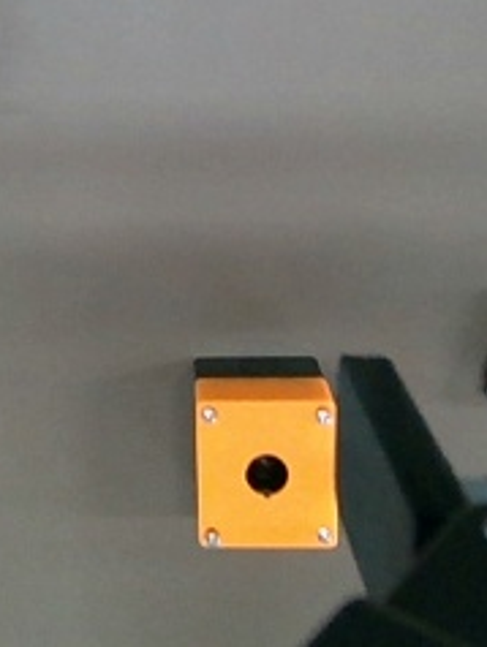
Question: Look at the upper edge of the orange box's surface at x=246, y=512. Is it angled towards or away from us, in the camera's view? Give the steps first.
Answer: Normal (right, down, forward): x=0.06, y=0.34, z=-0.94
Result: towards

